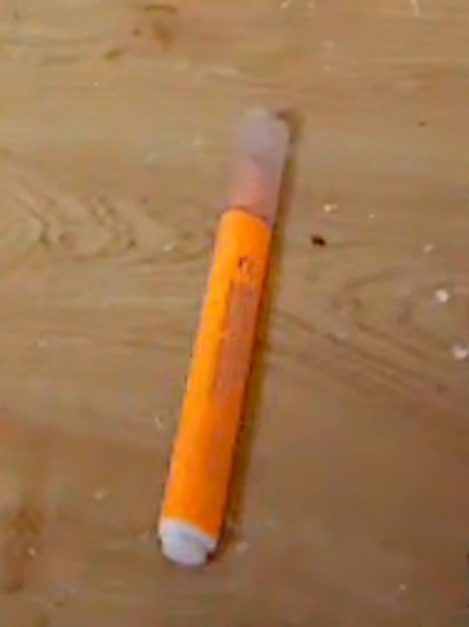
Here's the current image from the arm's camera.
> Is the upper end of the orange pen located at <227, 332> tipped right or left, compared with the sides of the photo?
right
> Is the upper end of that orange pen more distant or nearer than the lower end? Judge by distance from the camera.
more distant
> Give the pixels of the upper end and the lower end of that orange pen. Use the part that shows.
<269, 110> and <183, 565>
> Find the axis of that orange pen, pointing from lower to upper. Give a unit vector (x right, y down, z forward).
[0.19, -0.83, 0.52]
